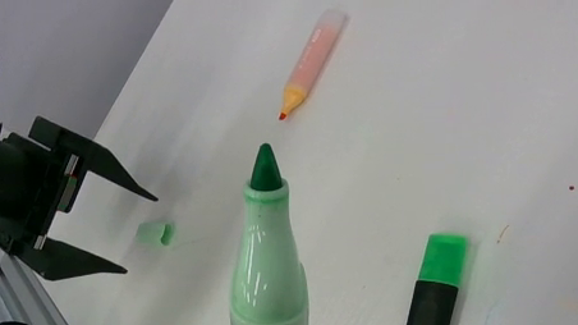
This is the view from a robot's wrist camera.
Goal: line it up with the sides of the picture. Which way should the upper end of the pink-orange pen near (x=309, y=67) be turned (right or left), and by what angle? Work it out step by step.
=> Ends: upper (x=338, y=9); lower (x=281, y=121)
Result: Turn it 27 degrees left
